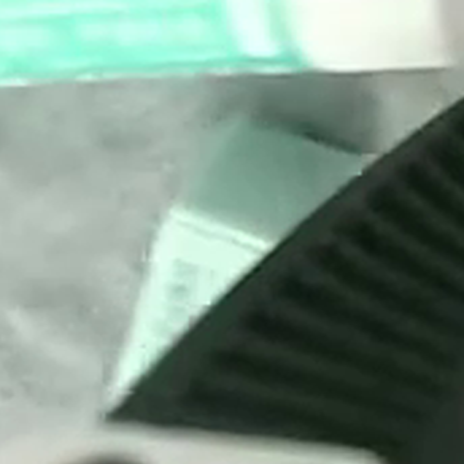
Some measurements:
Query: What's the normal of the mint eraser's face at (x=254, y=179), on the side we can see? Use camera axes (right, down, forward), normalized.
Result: (0.00, -0.46, -0.89)
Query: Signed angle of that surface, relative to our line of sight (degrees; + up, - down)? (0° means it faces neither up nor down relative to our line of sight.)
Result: 29
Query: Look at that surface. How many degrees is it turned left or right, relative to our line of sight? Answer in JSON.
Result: {"direction": "right", "degrees": 1}
